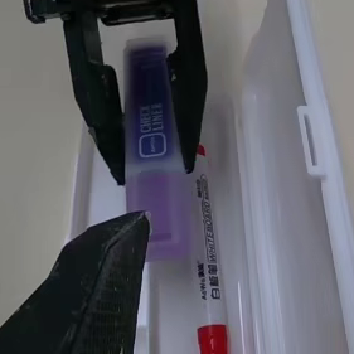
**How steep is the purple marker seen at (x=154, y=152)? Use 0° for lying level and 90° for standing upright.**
6 deg

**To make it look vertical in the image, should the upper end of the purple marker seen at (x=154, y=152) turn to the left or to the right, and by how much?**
turn it right by 9 deg

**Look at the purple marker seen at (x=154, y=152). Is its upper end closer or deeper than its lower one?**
deeper

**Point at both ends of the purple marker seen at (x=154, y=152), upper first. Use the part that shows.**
(x=137, y=41) and (x=171, y=259)

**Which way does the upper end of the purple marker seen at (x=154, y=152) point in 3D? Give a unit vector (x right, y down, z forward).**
[-0.16, -0.90, 0.41]

